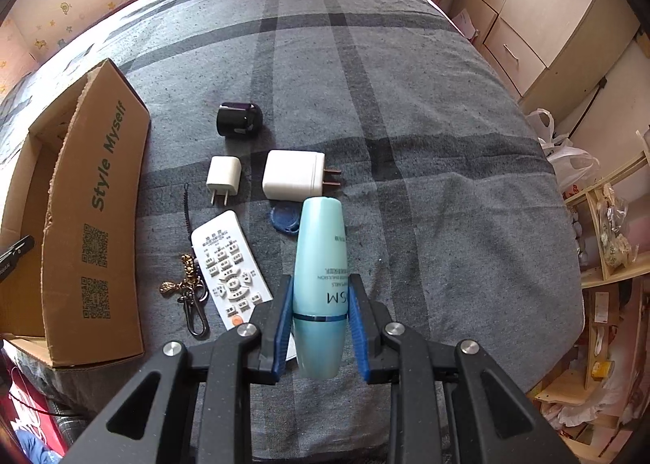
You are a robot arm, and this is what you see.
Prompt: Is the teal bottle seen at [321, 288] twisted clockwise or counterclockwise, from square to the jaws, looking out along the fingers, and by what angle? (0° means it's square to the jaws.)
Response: 0 degrees

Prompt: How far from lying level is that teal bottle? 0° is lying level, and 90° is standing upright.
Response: 6 degrees

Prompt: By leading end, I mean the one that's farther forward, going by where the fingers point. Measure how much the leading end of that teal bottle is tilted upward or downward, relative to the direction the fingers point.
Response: 63 degrees upward

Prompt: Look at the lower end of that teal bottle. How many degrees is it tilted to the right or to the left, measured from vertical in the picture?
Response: 1 degree to the left

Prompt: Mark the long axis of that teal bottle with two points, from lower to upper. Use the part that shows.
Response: [320, 380] and [322, 196]

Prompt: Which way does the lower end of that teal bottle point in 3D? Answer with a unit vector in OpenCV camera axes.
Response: [-0.01, 0.99, -0.16]

